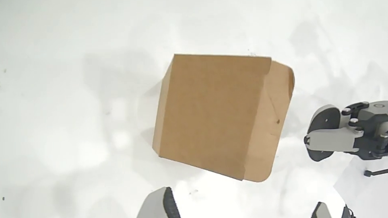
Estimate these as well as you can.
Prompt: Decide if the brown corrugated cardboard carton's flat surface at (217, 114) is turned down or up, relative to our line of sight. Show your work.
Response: Normal (right, down, forward): (-0.48, -0.25, -0.84)
Result: Up.

